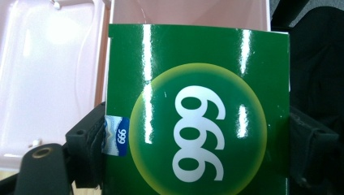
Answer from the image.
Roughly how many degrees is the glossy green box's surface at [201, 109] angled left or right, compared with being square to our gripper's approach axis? 0 deg.
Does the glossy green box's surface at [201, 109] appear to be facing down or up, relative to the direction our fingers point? Up.
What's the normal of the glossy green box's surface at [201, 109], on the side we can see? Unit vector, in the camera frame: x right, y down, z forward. [0.00, -0.03, -1.00]
